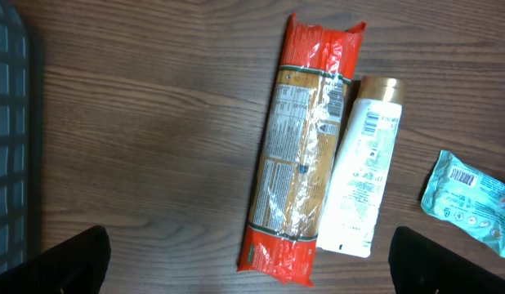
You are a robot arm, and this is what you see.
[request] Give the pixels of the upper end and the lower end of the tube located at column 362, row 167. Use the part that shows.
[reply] column 384, row 77 and column 339, row 255
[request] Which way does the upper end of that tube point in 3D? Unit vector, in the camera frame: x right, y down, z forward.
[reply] (0.15, -0.96, -0.22)
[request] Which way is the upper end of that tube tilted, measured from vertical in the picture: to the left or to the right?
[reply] Right
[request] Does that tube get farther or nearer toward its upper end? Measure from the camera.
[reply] Nearer
